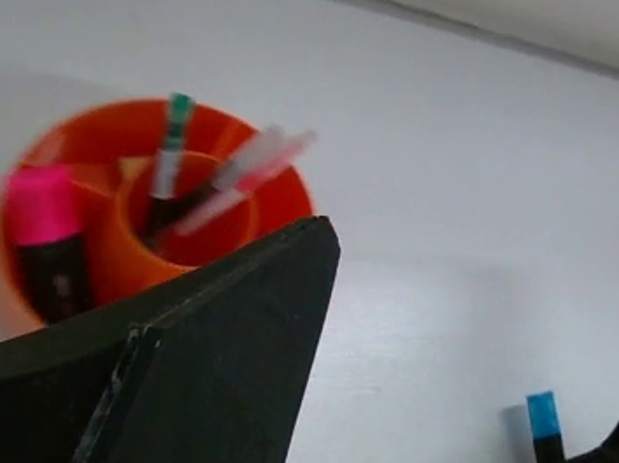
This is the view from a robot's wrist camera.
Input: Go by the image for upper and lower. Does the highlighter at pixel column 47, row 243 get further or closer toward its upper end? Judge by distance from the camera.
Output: Closer
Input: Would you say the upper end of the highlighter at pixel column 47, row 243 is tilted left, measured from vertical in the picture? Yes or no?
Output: Yes
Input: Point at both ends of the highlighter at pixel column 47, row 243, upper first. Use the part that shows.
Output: column 33, row 167 and column 62, row 320
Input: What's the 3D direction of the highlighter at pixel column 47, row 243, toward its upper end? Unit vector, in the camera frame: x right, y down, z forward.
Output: x=-0.07, y=-0.91, z=-0.41
